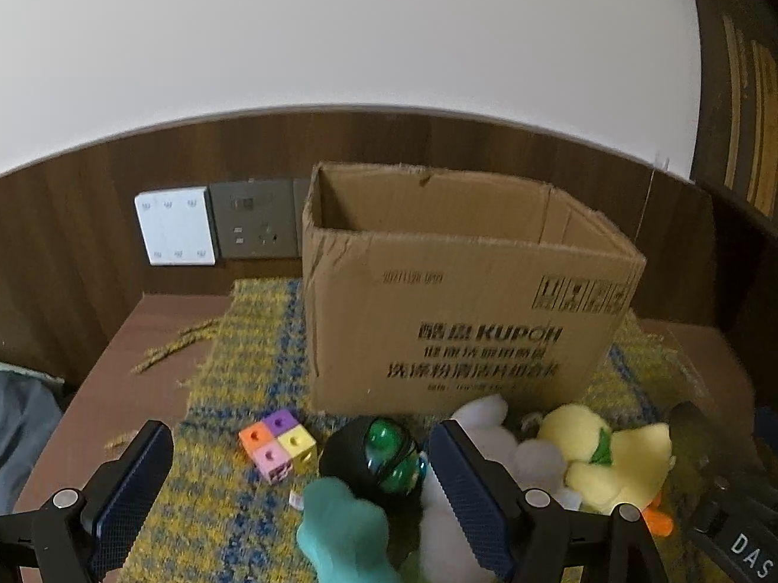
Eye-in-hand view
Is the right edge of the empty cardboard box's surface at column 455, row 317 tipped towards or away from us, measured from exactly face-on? Away
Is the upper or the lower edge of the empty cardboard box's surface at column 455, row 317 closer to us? Upper
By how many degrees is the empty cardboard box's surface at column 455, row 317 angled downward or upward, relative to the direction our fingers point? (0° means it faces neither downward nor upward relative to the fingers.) Down by 25°
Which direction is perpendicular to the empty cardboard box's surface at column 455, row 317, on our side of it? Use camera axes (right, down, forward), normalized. x=0.09, y=0.56, z=-0.82
